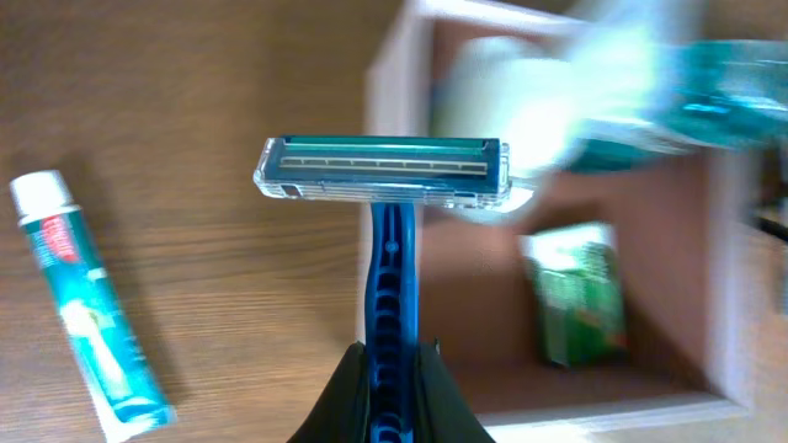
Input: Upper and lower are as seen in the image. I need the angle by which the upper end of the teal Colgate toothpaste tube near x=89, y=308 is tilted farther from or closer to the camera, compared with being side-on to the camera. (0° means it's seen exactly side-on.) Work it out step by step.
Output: Ends: upper x=32, y=172; lower x=143, y=438
Axis, lower to upper (right, down, forward): (-0.29, -0.95, -0.12)
Result: 5° closer to the camera
